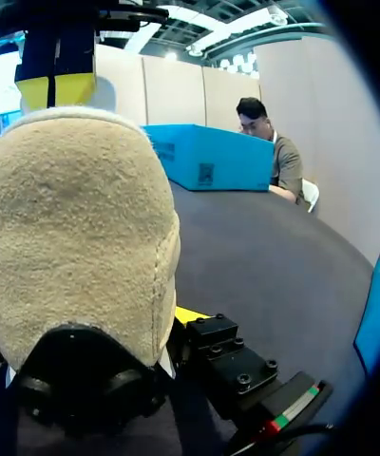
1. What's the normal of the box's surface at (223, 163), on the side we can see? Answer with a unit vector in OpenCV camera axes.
(0.50, 0.44, -0.74)
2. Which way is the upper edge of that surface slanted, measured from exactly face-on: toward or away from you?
toward me
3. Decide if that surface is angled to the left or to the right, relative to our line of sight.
to the right
